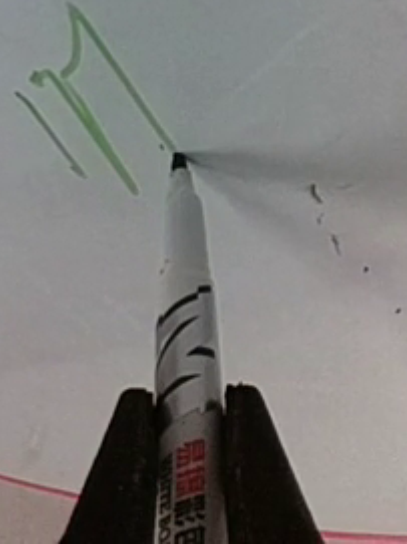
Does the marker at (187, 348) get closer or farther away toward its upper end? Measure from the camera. Farther away
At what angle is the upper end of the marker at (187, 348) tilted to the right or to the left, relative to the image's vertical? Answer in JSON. {"direction": "left", "degrees": 1}
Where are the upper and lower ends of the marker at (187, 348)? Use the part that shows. (183, 153) and (191, 543)
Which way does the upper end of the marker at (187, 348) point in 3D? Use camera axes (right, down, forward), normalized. [-0.03, -0.63, 0.77]
